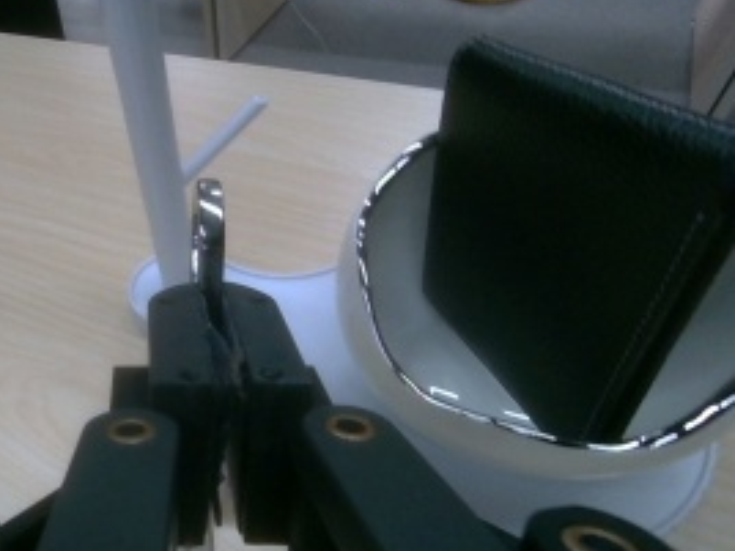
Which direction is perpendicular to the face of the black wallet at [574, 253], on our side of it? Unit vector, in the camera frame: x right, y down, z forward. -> x=-0.87, y=0.26, z=-0.42
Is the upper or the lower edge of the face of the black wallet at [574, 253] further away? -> lower
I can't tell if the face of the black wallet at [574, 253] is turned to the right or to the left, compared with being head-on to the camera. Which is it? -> left
